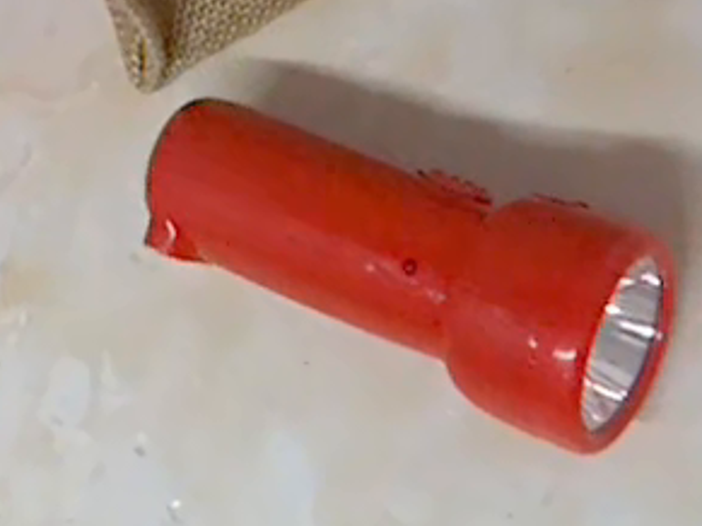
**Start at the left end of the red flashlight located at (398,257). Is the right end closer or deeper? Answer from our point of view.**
closer

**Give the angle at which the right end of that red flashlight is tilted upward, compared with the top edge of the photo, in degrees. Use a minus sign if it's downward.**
-24

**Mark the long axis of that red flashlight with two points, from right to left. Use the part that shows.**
(653,373) and (155,146)

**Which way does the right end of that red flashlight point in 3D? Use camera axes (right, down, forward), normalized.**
(0.78, 0.34, -0.53)

